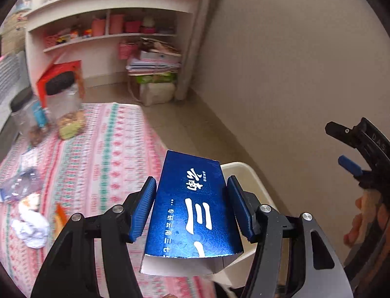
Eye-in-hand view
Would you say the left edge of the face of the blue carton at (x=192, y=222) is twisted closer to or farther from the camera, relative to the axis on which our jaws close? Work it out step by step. Normal (right, down, forward): x=0.23, y=-0.85, z=-0.48
Line between the fingertips: x=1.00, y=0.01, z=0.03
Result: Closer to the camera
